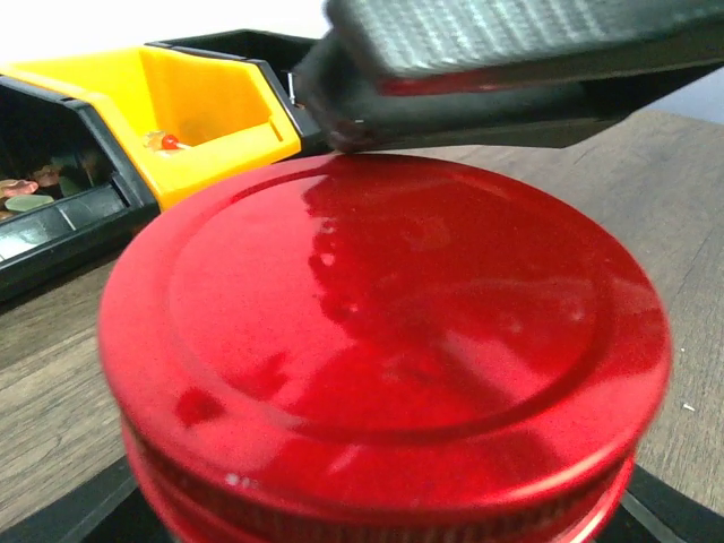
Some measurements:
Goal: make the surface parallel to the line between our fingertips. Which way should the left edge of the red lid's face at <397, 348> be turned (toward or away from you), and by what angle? turn it away from me by 2 degrees
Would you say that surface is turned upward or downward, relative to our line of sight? upward
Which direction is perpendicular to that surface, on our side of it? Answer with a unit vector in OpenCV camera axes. (0.01, -0.74, -0.68)
